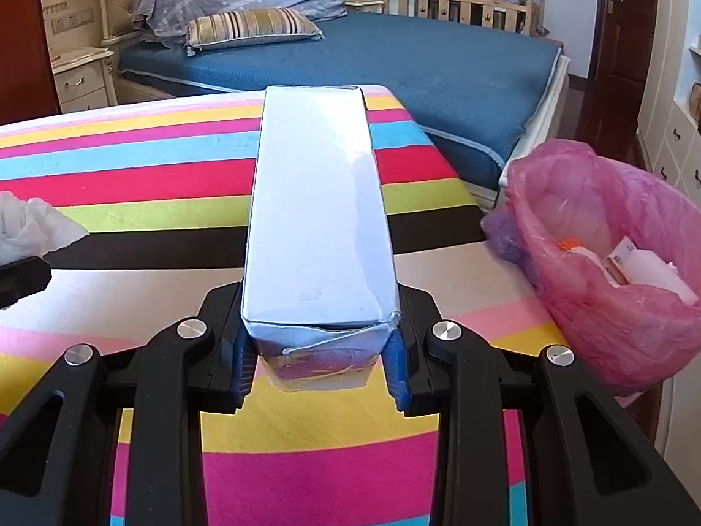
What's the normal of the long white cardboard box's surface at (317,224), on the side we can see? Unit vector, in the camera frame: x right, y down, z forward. x=0.04, y=-0.48, z=-0.88
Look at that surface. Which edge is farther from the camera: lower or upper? The upper edge.
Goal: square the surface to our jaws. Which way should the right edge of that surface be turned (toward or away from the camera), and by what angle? Turn it 2° away from the camera.
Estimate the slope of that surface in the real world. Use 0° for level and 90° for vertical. 16°.
